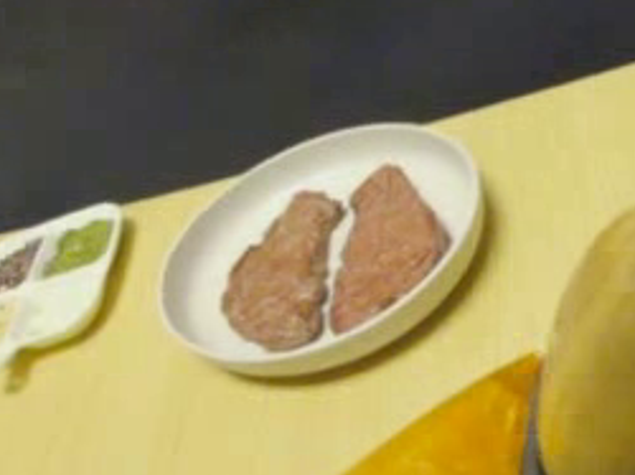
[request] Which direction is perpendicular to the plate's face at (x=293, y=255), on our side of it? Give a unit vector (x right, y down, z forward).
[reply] [-0.48, -0.69, -0.54]
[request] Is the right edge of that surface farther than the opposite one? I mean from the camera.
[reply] No.
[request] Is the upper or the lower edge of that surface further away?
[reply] The upper edge.
